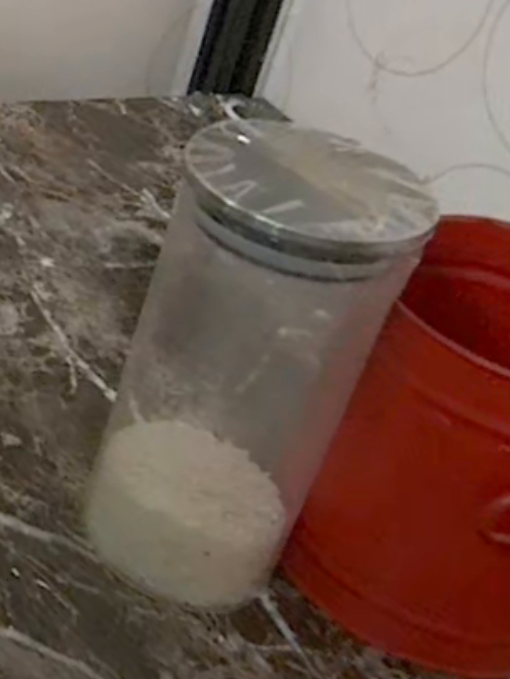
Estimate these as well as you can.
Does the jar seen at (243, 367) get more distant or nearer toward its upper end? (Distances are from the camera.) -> Nearer.
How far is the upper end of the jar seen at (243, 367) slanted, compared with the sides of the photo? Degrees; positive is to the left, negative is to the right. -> -19
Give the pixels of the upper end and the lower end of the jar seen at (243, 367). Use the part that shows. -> (322, 131) and (165, 598)
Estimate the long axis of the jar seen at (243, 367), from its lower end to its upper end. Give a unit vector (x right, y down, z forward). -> (0.27, -0.82, -0.51)
